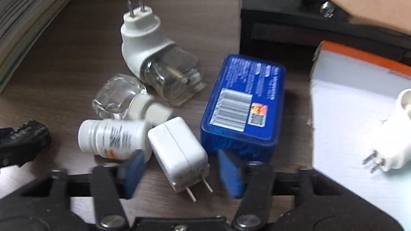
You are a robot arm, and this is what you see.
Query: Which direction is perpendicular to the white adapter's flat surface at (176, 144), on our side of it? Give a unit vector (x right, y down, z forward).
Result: [-0.05, -0.58, -0.81]
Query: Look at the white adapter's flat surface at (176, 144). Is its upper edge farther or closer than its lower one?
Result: Farther.
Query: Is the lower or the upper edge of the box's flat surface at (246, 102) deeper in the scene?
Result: Upper.
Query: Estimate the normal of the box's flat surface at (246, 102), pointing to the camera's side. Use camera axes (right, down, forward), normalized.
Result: [-0.01, -0.56, -0.83]
